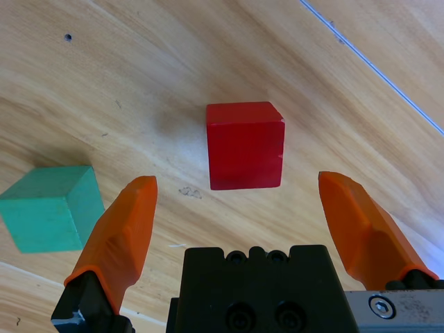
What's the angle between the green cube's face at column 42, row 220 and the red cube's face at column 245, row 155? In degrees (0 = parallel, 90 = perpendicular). 1°
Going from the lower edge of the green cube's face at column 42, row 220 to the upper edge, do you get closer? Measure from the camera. Yes
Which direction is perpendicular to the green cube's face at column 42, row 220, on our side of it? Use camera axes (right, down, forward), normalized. [0.06, 0.42, -0.91]
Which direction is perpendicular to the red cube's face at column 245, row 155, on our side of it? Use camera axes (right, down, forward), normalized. [0.06, 0.44, -0.90]
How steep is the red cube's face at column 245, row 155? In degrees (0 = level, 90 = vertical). 1°
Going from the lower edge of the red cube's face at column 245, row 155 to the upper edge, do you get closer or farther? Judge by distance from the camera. Closer
